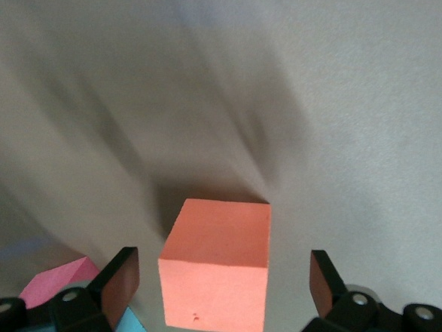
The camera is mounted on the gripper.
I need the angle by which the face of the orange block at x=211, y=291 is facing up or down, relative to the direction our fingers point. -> 19 degrees down
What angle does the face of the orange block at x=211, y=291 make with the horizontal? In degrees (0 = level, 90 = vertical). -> 1 degree
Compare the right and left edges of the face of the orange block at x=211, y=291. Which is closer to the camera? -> the right edge
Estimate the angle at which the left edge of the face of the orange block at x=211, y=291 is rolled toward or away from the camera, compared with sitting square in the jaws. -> 6 degrees away from the camera
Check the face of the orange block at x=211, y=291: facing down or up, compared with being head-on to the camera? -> down
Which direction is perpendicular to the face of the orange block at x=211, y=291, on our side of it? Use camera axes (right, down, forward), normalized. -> (-0.16, 0.44, -0.88)
